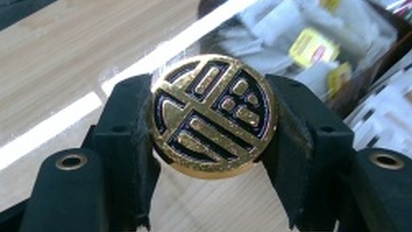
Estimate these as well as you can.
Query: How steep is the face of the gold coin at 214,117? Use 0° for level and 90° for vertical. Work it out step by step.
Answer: Normal (right, down, forward): [0.05, -0.41, -0.91]
Up: [-0.01, -0.53, -0.85]
Result: 9 degrees
